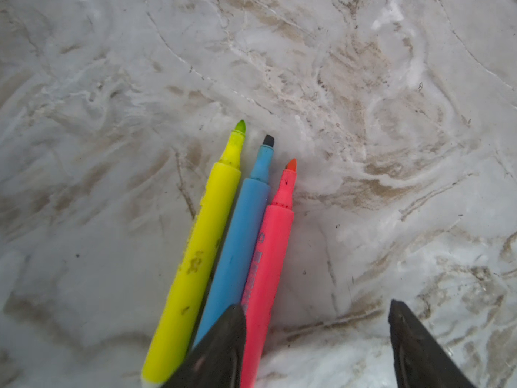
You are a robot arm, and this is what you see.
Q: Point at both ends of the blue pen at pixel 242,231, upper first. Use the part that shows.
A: 272,136 and 206,348
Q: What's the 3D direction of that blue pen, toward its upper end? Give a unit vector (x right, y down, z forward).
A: [0.29, -0.94, 0.17]
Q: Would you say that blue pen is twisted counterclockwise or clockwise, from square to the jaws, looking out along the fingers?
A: Clockwise
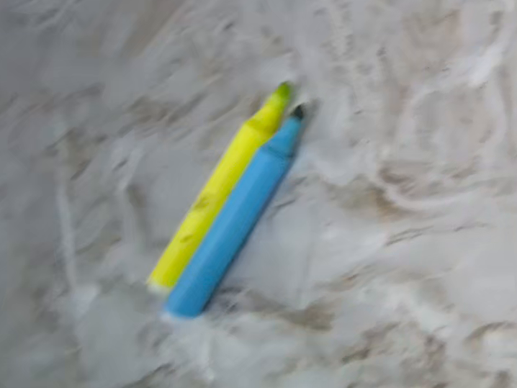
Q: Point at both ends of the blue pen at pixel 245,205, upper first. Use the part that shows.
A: 303,107 and 178,316
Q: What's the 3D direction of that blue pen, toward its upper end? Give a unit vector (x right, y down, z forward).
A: [0.43, -0.84, -0.34]
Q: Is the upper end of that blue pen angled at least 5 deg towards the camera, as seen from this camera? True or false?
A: True
